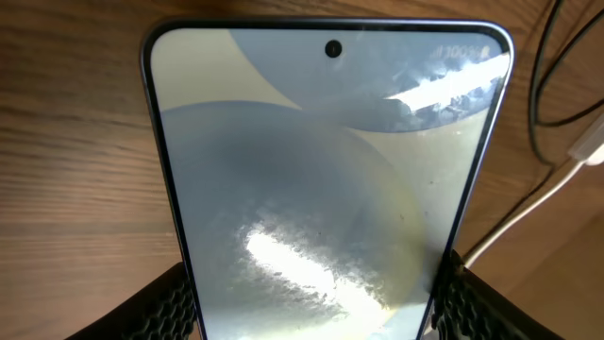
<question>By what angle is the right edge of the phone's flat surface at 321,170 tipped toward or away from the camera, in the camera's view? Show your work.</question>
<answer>Normal (right, down, forward): (0.01, 0.46, -0.89)
Result: Away by 4°</answer>
